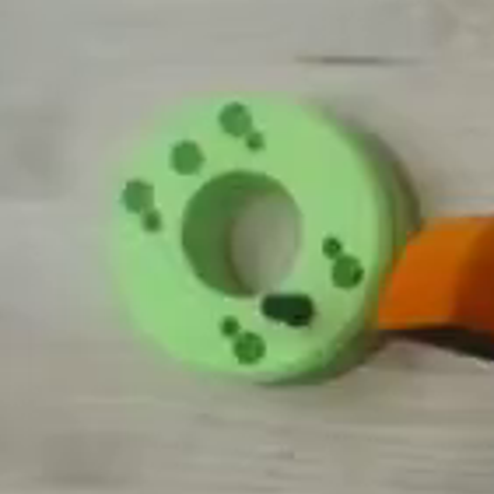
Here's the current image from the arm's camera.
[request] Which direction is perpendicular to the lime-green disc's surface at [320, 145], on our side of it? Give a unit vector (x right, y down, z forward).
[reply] x=-0.55, y=-0.17, z=-0.82
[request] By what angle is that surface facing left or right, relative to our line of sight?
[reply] 31° left.
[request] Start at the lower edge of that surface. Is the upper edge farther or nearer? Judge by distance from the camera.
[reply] Farther.
